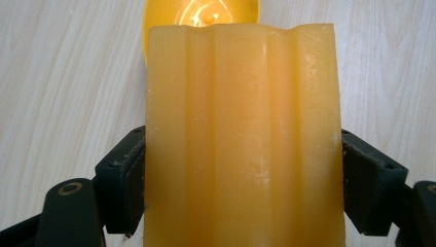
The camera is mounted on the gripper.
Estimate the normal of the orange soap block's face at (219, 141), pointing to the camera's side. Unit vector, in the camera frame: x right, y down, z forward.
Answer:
[-0.08, -0.06, -0.99]
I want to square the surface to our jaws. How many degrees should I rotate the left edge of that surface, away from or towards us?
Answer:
Turn it 5° towards us
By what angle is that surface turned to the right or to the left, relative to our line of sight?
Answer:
4° to the left
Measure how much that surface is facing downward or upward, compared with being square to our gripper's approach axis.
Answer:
21° upward
